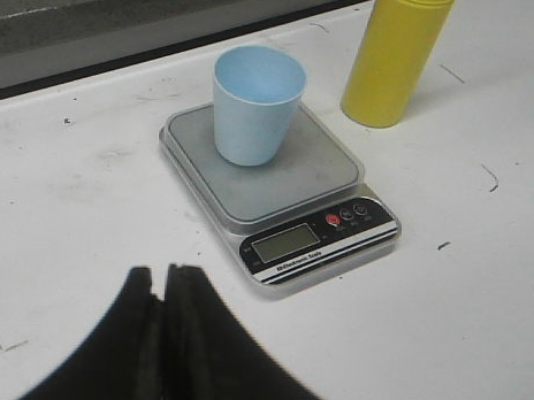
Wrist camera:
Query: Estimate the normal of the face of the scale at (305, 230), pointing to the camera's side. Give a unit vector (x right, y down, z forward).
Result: (0.23, -0.58, -0.78)
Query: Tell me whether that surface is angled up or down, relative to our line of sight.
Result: up
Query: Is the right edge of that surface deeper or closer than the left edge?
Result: deeper
